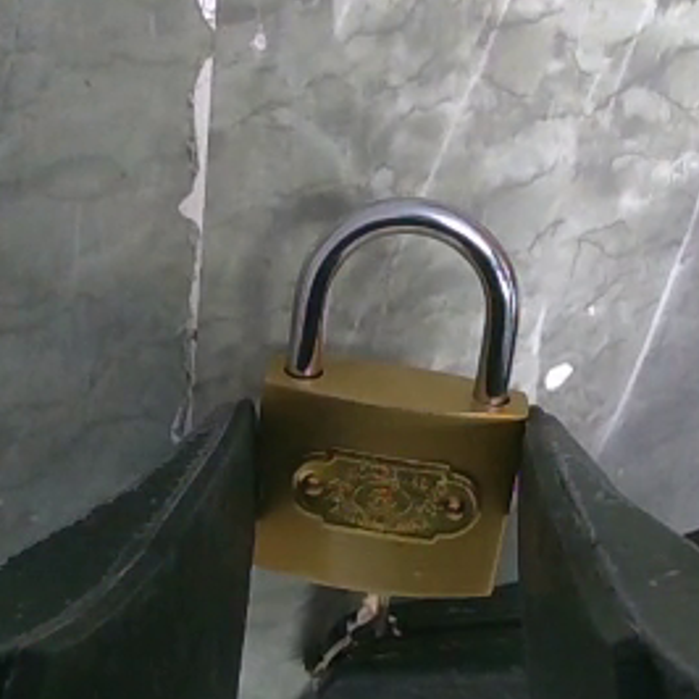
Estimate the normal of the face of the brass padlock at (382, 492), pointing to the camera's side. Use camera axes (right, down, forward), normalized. (-0.11, 0.44, -0.89)
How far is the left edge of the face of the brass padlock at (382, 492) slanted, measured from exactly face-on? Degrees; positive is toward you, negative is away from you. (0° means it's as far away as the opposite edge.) -6
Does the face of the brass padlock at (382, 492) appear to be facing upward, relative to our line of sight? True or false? false
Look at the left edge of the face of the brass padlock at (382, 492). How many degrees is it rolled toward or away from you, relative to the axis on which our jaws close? away from me by 1 degree
